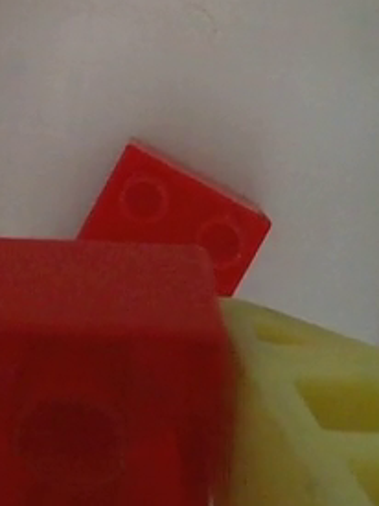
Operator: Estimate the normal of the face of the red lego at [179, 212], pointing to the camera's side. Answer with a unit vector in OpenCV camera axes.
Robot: (0.03, 0.19, -0.98)
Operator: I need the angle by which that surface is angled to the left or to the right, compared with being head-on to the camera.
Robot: To the right by 1 deg.
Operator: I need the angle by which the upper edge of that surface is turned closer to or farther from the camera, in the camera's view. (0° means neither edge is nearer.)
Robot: Closer to the camera by 8 deg.
